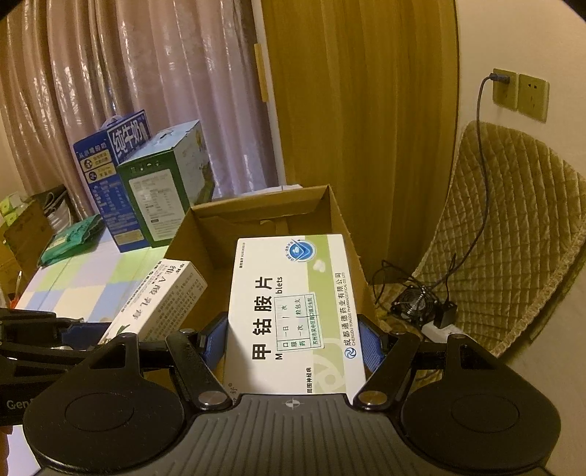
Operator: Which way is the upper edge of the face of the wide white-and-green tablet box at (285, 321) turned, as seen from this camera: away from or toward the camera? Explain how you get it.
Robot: Normal (right, down, forward): [-0.04, -0.68, -0.73]
Result: Away from the camera.
